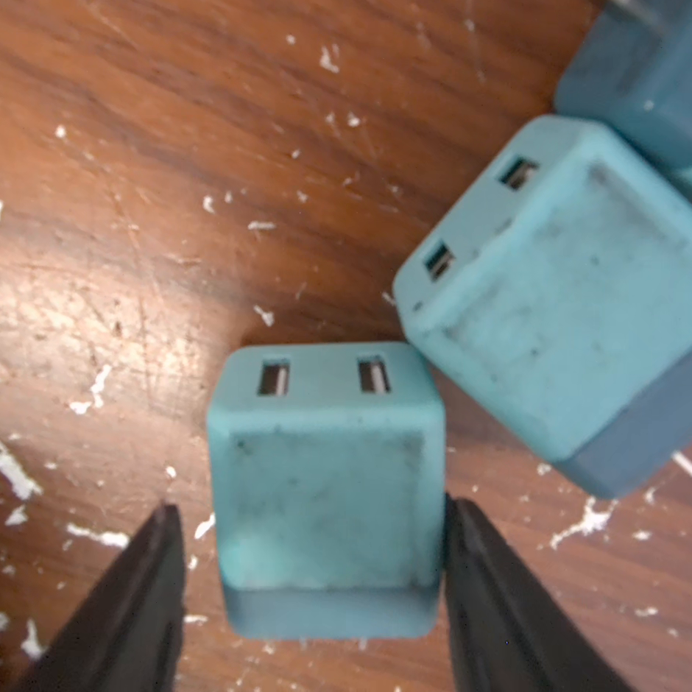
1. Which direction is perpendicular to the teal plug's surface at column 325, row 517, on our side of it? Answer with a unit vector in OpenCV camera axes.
x=0.08, y=0.38, z=-0.92
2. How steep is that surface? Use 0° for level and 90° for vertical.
6 degrees
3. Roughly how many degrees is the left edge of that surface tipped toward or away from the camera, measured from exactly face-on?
2 degrees toward
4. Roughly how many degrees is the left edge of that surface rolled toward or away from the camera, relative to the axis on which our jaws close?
1 degree away
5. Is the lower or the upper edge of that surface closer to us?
upper
